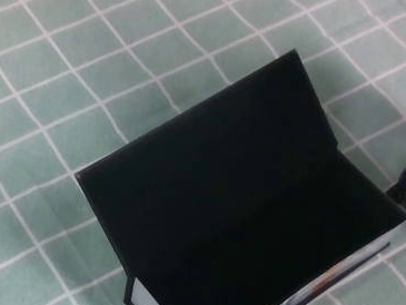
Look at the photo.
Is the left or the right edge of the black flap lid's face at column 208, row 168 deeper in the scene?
Right
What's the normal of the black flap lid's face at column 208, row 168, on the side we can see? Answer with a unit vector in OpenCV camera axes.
[0.49, -0.12, -0.86]
